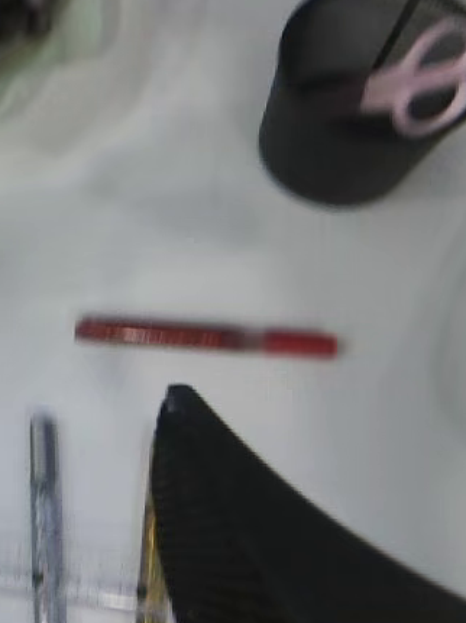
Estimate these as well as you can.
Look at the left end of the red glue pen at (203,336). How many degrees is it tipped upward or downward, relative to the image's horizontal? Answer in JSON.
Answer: {"direction": "up", "degrees": 4}
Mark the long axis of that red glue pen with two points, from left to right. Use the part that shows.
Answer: (75,327) and (342,346)
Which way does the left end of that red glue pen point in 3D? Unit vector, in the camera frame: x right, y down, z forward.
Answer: [-1.00, -0.06, -0.02]
